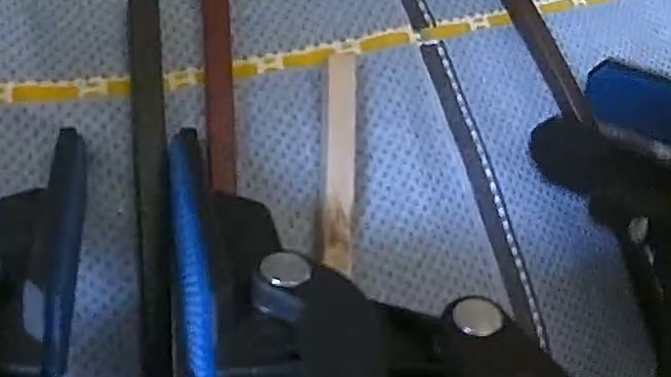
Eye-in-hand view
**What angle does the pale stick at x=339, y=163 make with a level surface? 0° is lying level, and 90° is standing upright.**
1 deg

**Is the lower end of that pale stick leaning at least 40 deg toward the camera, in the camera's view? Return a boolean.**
False

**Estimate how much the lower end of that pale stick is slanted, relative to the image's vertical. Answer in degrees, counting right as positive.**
-2

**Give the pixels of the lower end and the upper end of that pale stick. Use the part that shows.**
x=333, y=275 and x=341, y=49

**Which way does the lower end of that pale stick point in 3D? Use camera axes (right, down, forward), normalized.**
(-0.02, 0.96, -0.29)

